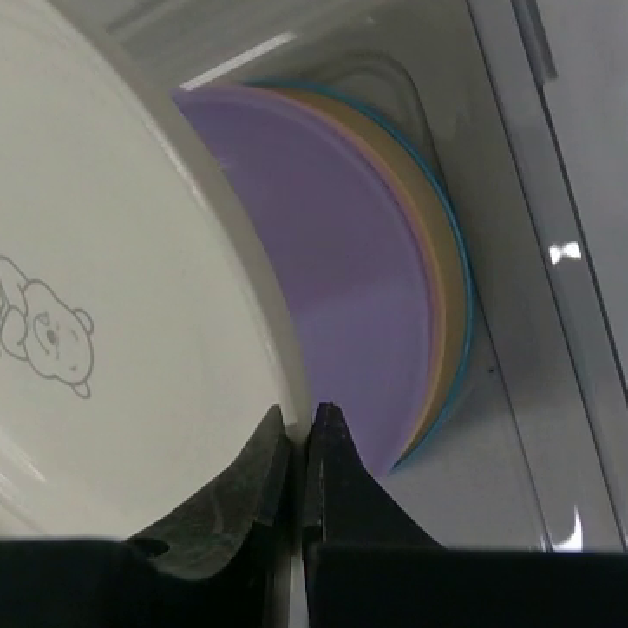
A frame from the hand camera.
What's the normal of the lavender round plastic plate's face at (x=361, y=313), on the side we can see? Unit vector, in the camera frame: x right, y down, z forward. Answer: x=-0.51, y=0.27, z=-0.82
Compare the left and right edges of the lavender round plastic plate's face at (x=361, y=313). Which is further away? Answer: Left
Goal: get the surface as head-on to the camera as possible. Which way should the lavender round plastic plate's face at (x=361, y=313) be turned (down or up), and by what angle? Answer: Turn it 17 deg up
